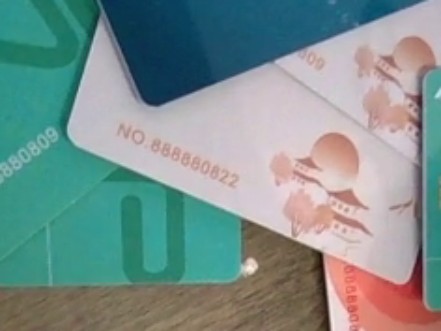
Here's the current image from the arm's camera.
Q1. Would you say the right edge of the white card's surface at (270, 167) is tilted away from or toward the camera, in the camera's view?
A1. away

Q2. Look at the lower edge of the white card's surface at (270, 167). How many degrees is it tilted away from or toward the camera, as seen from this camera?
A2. 8° toward

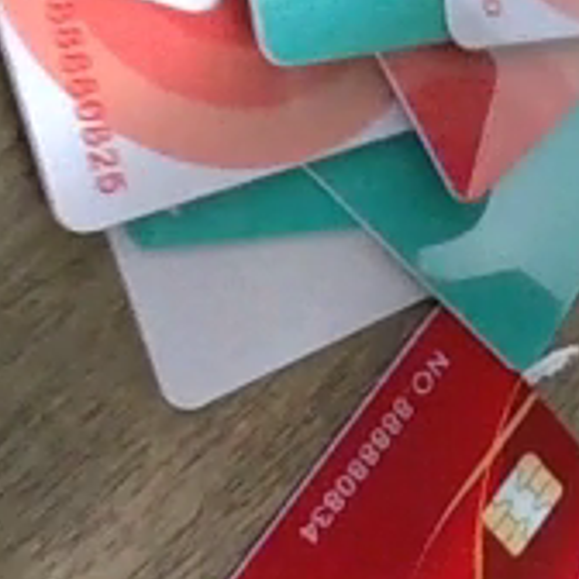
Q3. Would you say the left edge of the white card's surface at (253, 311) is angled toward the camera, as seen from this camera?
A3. yes

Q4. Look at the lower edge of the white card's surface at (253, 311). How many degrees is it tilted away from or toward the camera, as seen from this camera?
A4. 6° away

